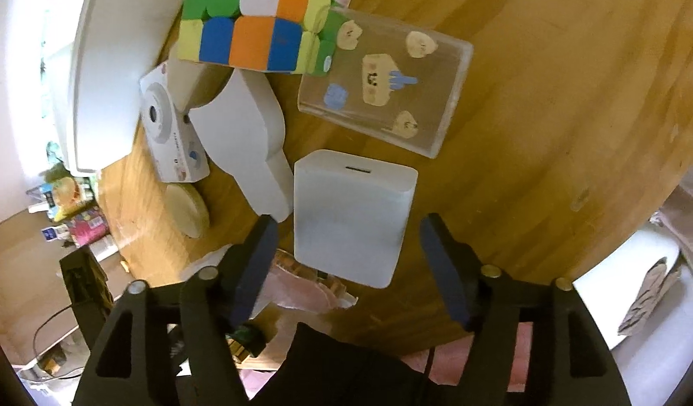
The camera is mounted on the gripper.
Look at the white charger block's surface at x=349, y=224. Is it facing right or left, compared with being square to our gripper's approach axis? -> left
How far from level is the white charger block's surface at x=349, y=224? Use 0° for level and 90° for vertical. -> 2 degrees
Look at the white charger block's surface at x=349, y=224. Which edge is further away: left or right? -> the left edge
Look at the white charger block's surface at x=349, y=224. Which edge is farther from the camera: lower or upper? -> the lower edge
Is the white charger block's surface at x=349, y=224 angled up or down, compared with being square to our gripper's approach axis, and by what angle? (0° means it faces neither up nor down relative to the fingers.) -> 1 degree up
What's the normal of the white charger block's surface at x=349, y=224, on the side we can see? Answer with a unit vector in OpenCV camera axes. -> (-0.31, 0.42, -0.85)
